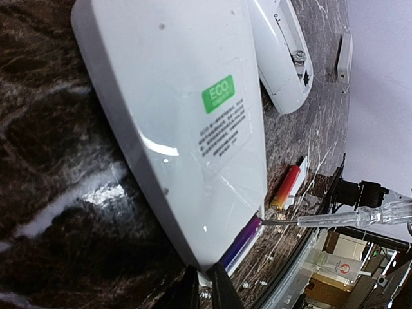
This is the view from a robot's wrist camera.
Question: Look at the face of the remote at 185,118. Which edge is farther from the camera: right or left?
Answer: right

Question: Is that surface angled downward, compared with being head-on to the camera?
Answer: yes

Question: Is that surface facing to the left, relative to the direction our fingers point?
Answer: no

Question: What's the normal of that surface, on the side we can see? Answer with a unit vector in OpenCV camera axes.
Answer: x=0.71, y=0.25, z=-0.66

